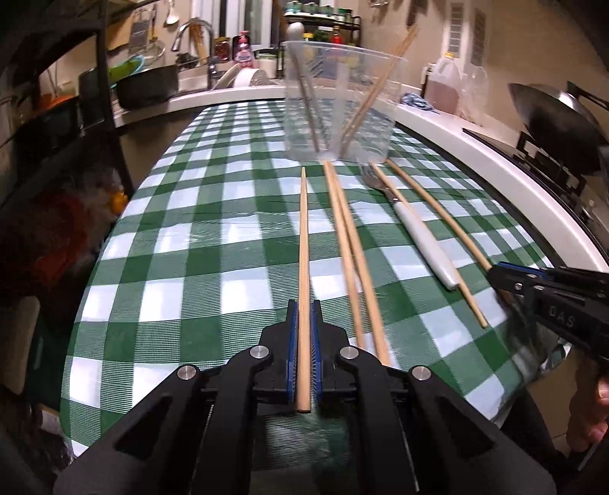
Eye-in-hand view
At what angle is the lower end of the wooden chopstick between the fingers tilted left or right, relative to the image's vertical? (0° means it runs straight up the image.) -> 0°
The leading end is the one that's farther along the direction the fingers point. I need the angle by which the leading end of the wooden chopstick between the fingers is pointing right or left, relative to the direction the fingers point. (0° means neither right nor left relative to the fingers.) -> 0°
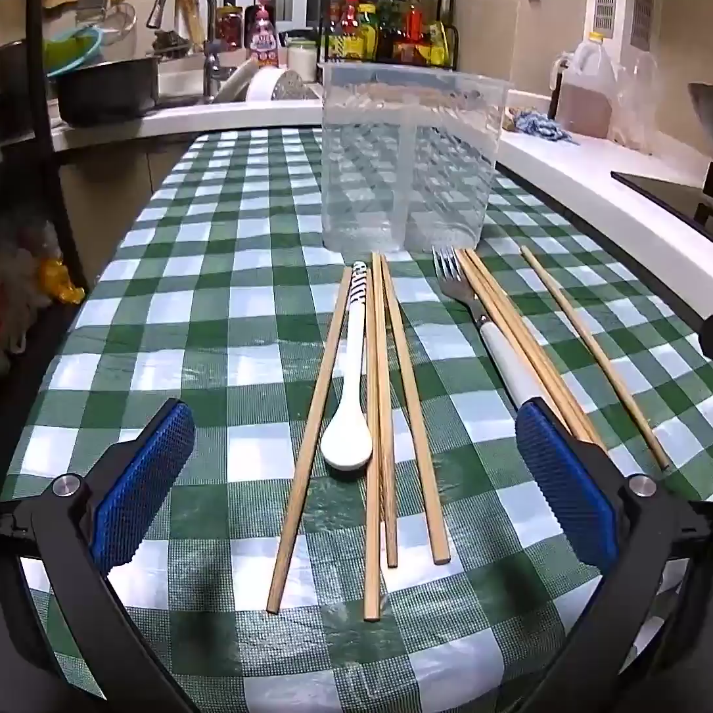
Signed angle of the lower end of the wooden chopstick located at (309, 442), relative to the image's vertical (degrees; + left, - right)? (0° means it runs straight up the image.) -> 13
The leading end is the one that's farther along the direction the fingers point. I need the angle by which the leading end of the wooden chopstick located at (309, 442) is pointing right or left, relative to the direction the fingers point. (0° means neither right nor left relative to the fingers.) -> right by 7°
